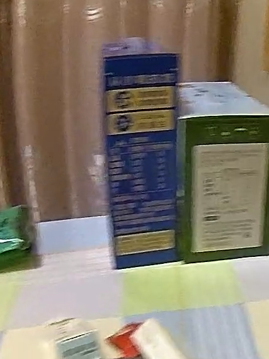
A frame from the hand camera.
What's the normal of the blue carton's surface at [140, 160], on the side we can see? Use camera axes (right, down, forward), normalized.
x=0.08, y=0.33, z=-0.94
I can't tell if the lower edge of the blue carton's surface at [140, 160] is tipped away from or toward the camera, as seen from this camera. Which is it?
Away from the camera.
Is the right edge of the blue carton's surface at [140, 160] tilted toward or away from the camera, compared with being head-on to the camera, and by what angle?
Away from the camera by 5°.
